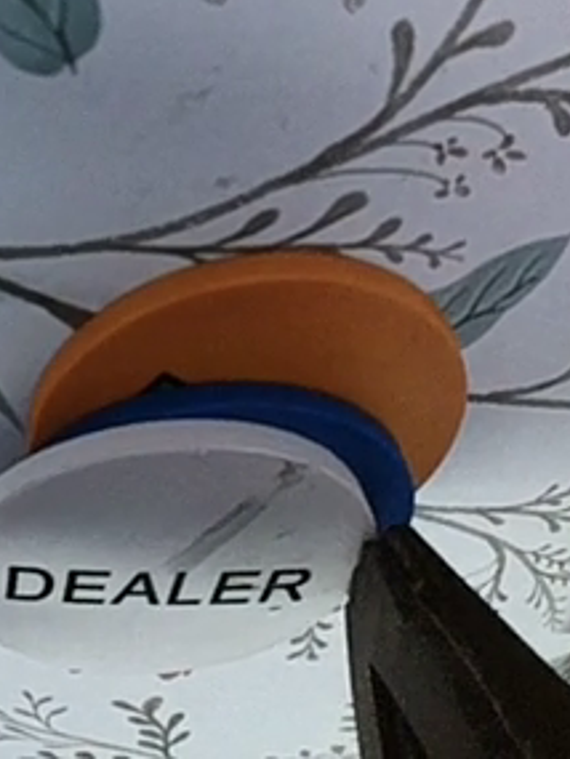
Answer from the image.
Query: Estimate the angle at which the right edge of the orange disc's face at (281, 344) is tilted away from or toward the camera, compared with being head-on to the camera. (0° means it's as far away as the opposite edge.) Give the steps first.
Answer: Normal (right, down, forward): (0.19, 0.66, -0.73)
Result: away from the camera by 14 degrees
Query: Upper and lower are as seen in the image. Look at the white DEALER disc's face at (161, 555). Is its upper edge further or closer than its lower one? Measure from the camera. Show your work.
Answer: Normal (right, down, forward): (0.17, 0.66, -0.73)
Result: closer
